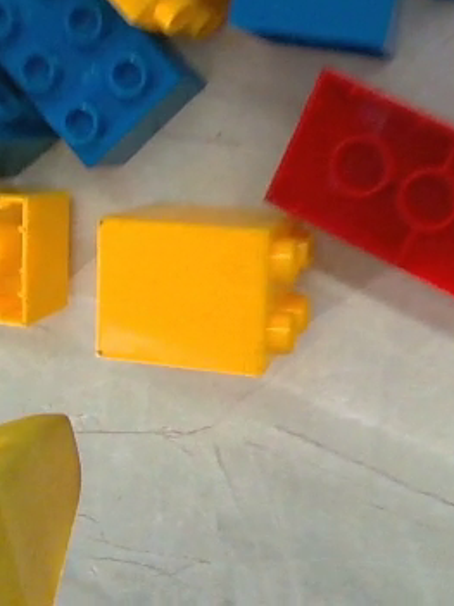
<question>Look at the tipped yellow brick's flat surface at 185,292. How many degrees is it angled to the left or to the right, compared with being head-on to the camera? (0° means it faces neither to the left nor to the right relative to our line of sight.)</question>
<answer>left by 21°</answer>
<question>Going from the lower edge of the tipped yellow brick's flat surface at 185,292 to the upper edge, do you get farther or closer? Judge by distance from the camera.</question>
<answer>closer</answer>
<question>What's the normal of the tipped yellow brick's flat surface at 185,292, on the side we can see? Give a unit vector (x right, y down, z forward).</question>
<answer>x=-0.29, y=0.25, z=-0.92</answer>
